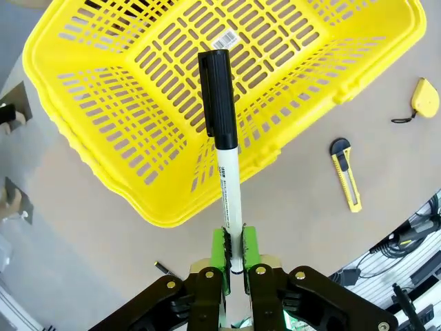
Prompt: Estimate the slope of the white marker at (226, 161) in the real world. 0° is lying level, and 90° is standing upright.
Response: 1 degree

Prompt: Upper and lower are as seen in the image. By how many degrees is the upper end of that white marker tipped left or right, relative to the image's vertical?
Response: left by 8 degrees

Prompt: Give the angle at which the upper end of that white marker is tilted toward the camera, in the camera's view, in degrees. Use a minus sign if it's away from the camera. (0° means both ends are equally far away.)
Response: 23

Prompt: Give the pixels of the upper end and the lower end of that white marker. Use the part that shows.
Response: (211, 50) and (241, 273)

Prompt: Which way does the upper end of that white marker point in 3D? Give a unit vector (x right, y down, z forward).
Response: (-0.13, -0.93, -0.33)

